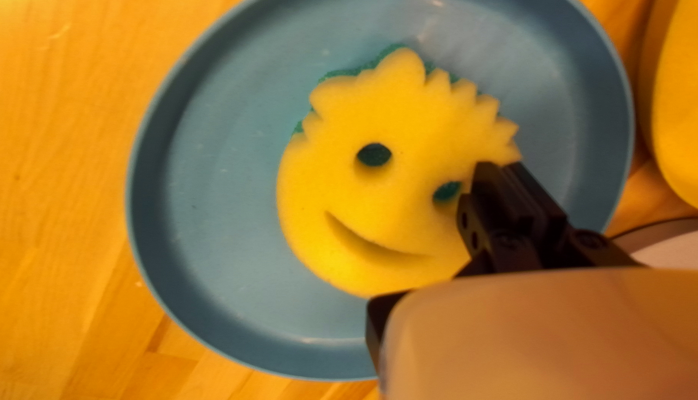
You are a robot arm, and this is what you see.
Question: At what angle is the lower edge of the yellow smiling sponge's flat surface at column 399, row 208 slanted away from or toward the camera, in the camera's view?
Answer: 24° away.

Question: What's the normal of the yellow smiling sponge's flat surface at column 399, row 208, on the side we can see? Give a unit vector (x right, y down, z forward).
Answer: x=0.06, y=0.39, z=-0.92

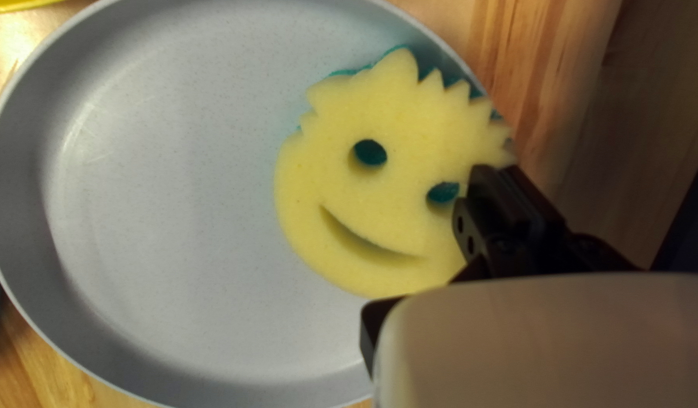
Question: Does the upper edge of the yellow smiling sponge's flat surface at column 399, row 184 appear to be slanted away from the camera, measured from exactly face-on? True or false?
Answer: False.

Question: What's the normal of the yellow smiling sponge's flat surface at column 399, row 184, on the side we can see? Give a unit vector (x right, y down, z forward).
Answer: x=-0.12, y=0.35, z=-0.93

